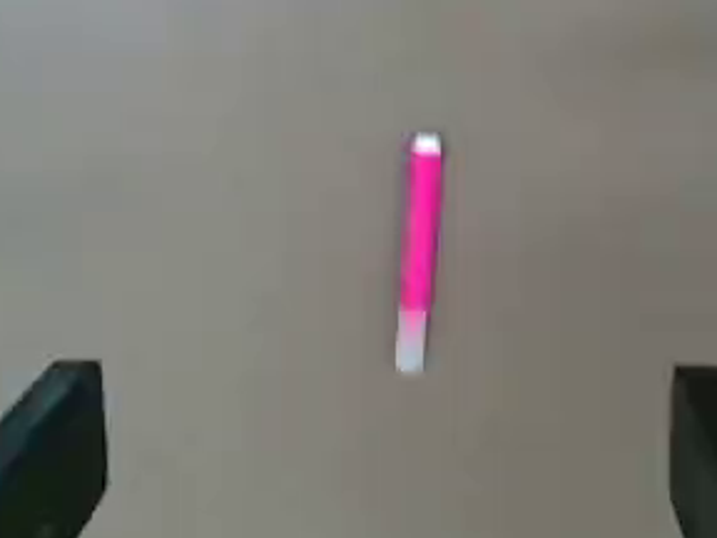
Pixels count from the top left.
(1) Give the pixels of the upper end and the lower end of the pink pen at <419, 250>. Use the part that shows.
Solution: <430, 132> and <408, 372>
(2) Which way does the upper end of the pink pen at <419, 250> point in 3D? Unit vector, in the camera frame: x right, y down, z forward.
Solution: x=0.07, y=-0.92, z=-0.39
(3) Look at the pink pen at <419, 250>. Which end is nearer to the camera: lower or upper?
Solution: The upper end
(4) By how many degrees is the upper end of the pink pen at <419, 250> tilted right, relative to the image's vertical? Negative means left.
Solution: 5
